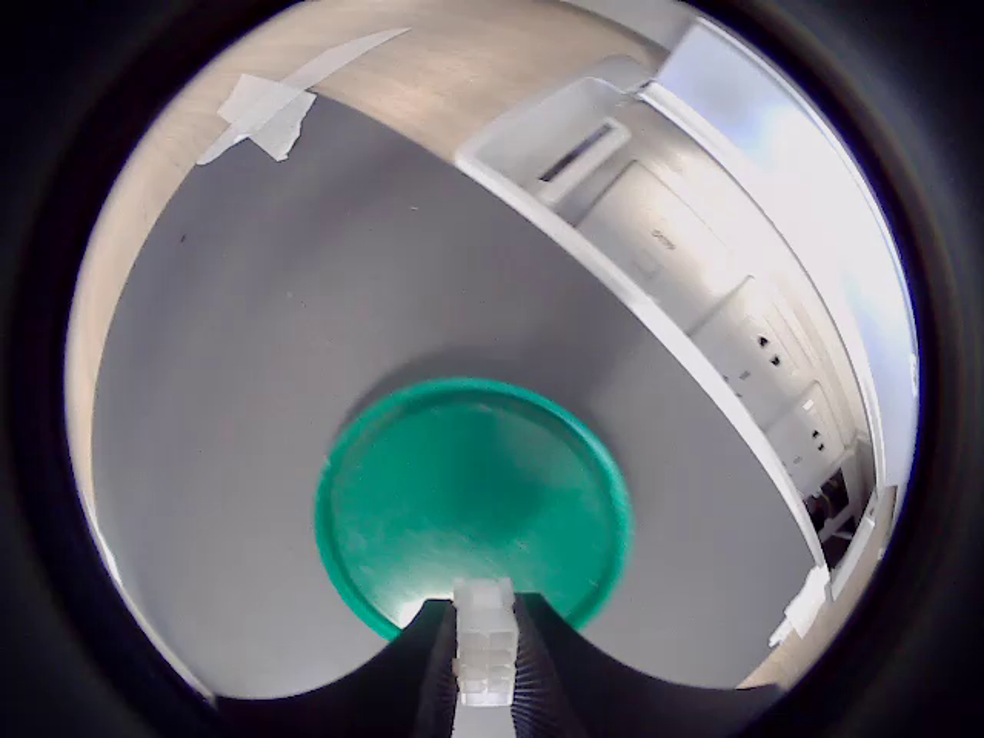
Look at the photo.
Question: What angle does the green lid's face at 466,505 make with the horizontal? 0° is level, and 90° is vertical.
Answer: 1 degree

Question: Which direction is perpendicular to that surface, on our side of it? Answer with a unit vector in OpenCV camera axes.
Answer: (0.04, -0.05, -1.00)

